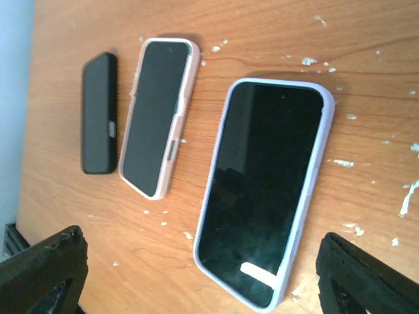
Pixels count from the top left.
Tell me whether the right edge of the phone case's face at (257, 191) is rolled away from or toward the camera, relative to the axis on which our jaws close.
Toward the camera.
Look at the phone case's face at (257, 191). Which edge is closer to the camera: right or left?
The right edge.
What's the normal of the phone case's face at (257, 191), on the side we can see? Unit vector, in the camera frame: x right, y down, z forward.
x=-0.66, y=-0.02, z=-0.75
